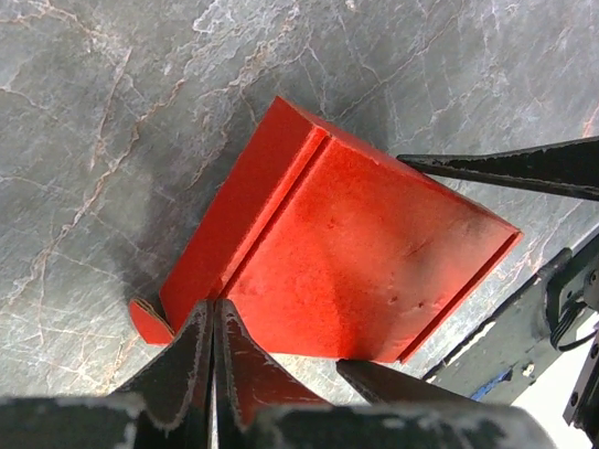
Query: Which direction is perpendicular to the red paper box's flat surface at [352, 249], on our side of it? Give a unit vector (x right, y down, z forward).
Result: x=0.49, y=0.56, z=-0.67
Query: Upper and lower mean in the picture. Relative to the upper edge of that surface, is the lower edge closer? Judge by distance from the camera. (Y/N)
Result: N
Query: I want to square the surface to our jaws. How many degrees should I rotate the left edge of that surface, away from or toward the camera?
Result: Turn it away from the camera by 22 degrees
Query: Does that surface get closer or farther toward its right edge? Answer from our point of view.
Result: Farther
